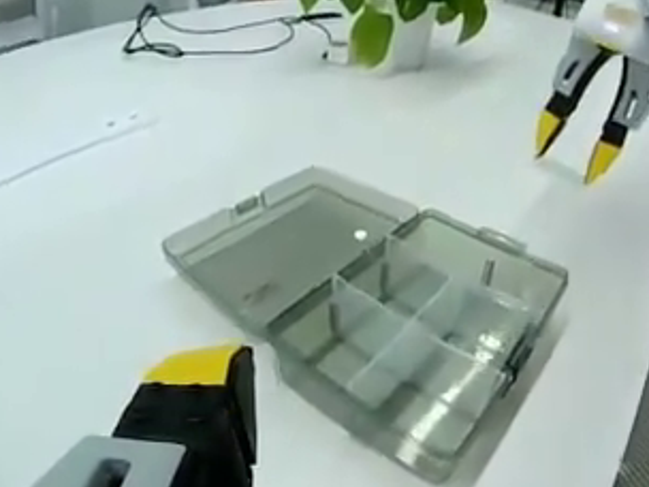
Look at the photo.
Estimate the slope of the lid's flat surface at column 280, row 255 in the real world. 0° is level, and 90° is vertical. 3 deg
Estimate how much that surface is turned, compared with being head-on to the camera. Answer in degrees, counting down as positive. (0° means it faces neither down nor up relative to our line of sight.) -52
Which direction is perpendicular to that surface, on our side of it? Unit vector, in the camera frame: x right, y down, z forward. x=0.00, y=-0.81, z=-0.59
